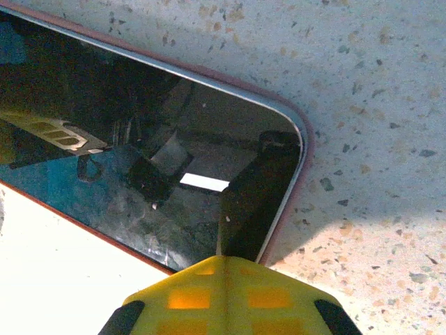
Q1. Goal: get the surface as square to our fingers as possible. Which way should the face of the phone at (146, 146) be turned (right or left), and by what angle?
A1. Turn it 18 deg right

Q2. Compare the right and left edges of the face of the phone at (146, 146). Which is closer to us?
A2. The right edge

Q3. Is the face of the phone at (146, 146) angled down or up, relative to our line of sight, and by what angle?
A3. 15 deg down

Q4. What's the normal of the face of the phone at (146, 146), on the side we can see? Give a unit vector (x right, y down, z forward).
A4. [-0.32, 0.27, -0.91]

